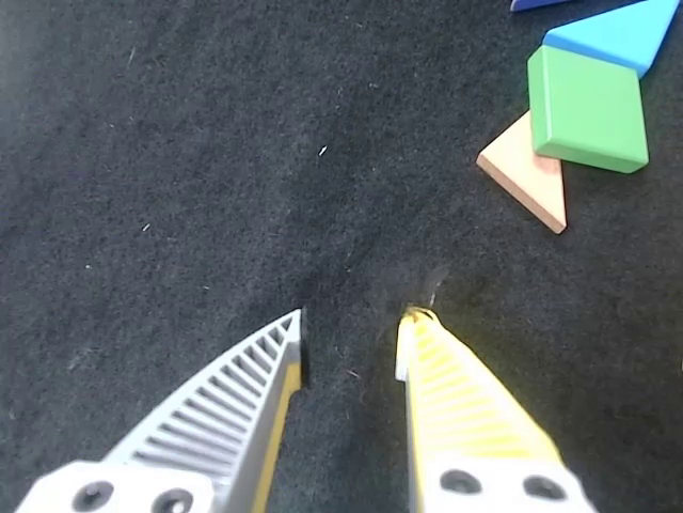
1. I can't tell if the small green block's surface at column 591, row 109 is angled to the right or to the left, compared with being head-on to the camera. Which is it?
right
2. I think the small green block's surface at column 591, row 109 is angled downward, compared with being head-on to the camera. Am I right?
nope
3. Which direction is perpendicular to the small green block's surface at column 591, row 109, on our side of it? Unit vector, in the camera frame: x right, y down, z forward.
(0.18, -0.25, -0.95)
